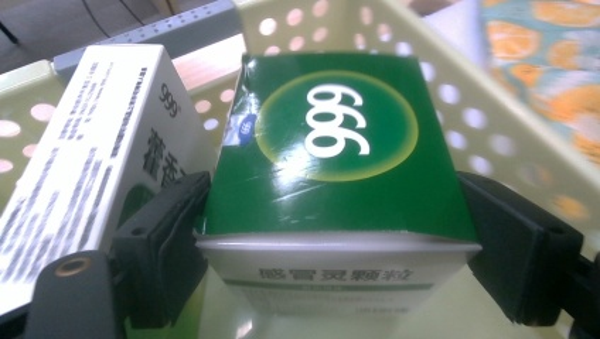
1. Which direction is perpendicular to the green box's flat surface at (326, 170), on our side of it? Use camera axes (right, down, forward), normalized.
x=-0.01, y=-0.53, z=-0.85
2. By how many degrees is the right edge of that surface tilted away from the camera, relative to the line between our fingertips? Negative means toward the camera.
-1
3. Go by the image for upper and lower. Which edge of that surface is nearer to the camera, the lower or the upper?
The lower edge
